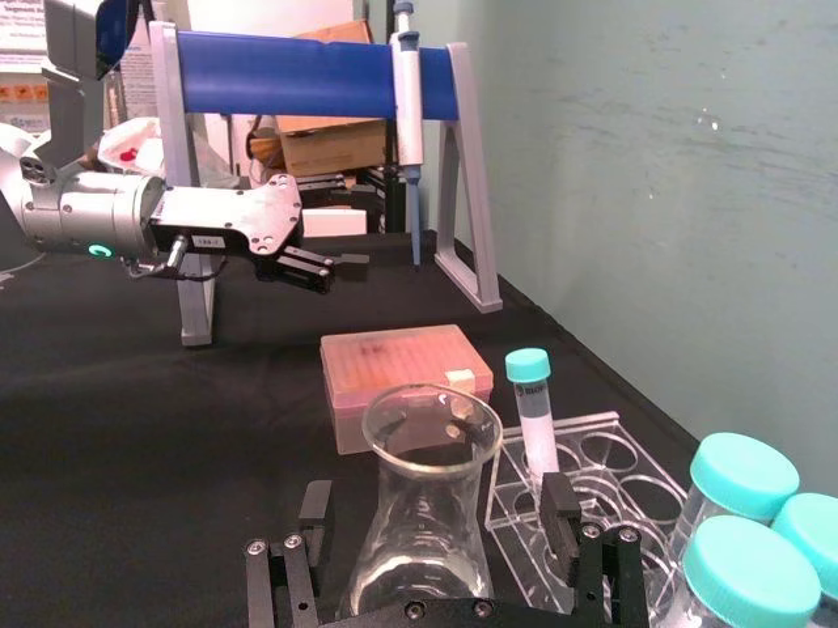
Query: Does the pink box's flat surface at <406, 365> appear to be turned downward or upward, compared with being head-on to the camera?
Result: Upward
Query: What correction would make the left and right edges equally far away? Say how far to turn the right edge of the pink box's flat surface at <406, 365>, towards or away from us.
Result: Turn it towards us by 3 degrees
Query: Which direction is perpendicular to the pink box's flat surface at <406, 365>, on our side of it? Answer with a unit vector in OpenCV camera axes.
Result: [0.05, -0.88, -0.48]
